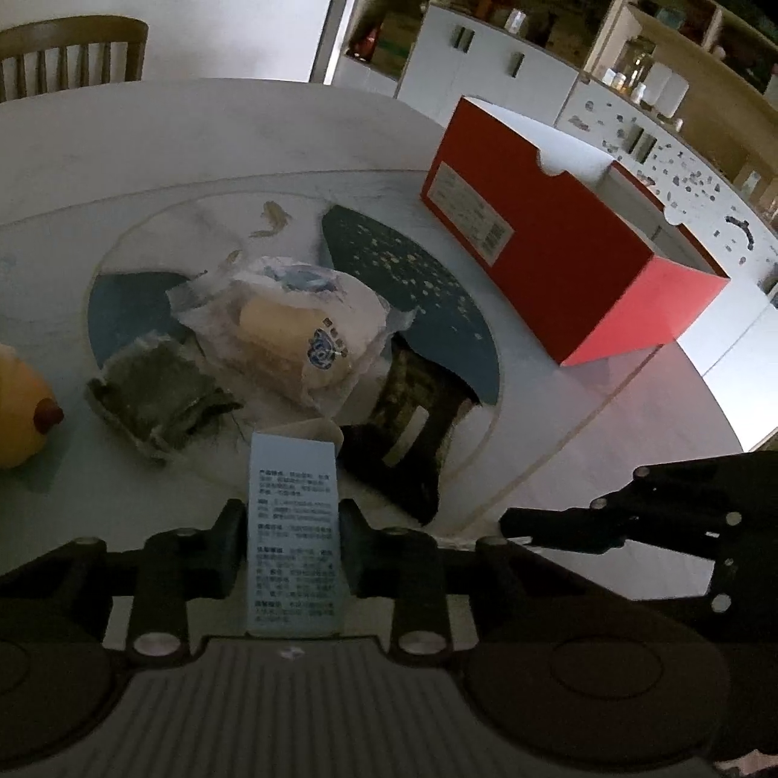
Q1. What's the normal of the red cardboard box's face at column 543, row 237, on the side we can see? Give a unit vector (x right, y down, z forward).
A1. [-0.81, 0.16, -0.56]

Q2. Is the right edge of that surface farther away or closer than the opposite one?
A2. Closer

